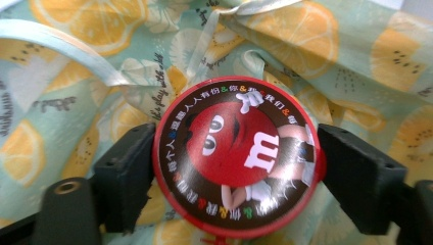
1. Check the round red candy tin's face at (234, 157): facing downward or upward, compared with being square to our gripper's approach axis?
up
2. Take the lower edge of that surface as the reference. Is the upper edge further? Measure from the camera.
yes
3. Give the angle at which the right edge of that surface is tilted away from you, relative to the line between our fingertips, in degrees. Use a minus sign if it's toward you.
-4
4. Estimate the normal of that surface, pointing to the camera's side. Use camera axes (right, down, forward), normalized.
(-0.06, -0.35, -0.93)
